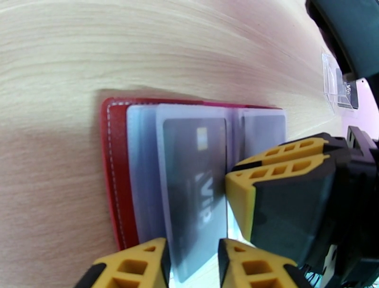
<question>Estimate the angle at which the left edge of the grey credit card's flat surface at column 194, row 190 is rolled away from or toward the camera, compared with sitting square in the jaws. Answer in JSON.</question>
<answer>{"direction": "toward", "degrees": 43}</answer>
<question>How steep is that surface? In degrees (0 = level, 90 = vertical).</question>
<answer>6 degrees.</answer>
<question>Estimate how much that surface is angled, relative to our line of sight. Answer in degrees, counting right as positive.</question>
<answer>46</answer>
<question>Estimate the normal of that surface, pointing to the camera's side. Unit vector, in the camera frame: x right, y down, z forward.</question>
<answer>(0.68, 0.03, -0.73)</answer>
